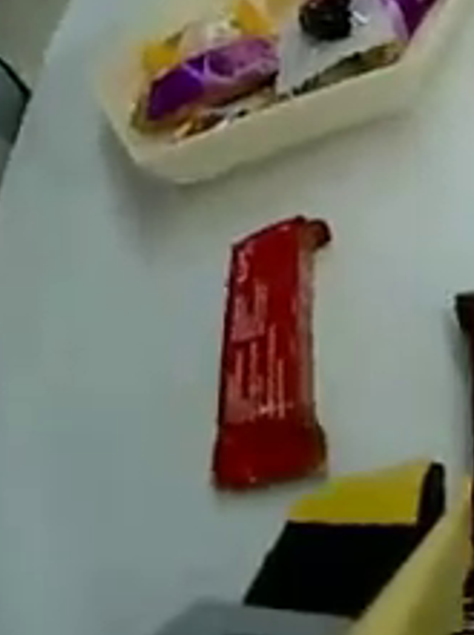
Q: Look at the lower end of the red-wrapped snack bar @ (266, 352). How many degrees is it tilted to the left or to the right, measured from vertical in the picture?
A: Right by 1°.
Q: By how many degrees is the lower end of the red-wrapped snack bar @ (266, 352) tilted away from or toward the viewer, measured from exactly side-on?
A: Toward by 30°.
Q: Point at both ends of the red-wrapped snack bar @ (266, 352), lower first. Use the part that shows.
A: (273, 492) and (269, 213)
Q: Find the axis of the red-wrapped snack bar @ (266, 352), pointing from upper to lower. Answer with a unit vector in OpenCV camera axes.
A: x=-0.05, y=0.85, z=-0.53
